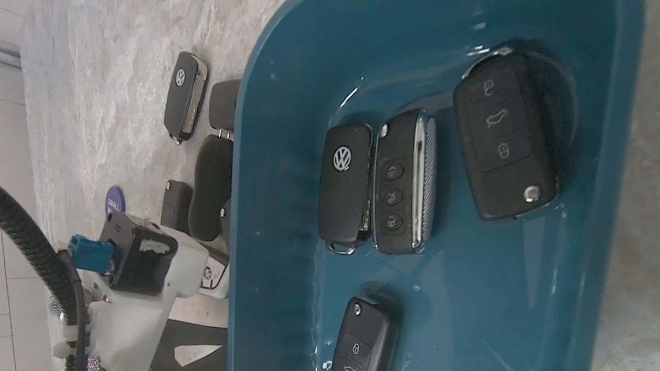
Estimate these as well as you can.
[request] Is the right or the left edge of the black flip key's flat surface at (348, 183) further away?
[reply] left
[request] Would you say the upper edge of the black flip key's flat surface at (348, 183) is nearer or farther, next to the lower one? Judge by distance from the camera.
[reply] farther
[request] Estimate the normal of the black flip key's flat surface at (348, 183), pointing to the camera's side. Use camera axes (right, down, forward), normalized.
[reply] [-0.60, -0.13, -0.79]
